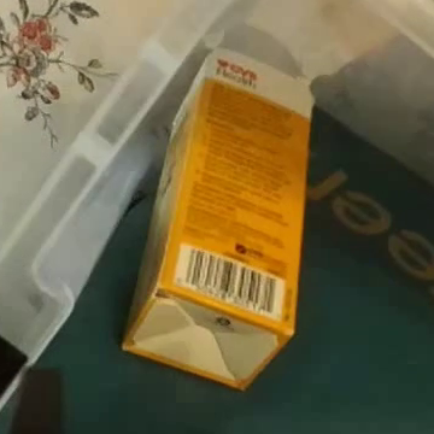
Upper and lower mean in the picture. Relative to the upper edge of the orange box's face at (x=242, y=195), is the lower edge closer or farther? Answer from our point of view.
Closer
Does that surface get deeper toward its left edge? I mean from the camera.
No
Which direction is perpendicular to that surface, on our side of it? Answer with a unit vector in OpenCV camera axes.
[0.38, -0.61, -0.70]
